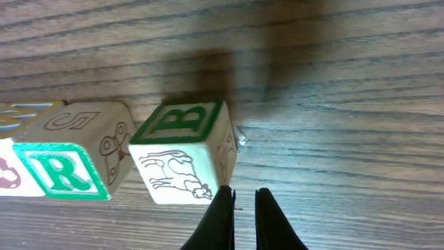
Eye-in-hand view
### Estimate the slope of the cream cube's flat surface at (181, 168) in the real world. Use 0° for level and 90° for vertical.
4 degrees

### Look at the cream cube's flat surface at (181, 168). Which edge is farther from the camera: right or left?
the left edge

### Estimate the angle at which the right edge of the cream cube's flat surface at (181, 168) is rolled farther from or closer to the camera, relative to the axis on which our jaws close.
closer to the camera by 4 degrees

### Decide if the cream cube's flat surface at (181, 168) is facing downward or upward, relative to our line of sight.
downward

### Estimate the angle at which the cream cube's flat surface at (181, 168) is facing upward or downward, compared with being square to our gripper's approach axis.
downward by 3 degrees

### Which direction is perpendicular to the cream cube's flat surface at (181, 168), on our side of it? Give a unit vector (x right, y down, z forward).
(-0.19, 0.52, -0.83)

